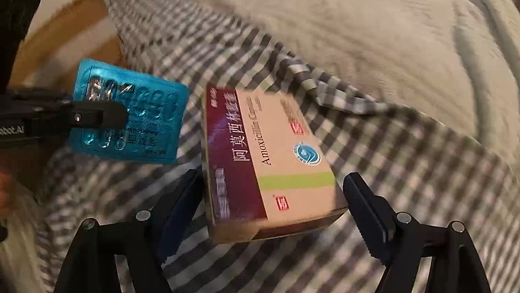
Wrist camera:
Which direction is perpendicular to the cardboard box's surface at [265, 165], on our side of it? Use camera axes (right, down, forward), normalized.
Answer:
[0.22, -0.60, -0.77]
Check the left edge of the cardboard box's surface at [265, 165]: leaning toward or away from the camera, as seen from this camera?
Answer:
toward
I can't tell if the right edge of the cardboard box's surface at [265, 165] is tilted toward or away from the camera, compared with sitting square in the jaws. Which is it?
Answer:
away
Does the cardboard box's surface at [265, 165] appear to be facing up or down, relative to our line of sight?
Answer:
up
